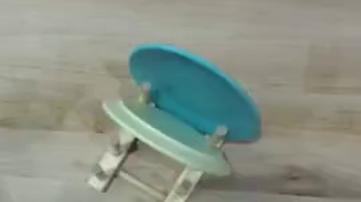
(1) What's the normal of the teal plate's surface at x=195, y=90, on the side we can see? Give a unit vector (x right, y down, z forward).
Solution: [-0.49, 0.75, -0.45]
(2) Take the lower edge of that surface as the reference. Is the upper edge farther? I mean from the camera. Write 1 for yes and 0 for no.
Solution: 0
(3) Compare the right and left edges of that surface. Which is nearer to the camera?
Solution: the right edge
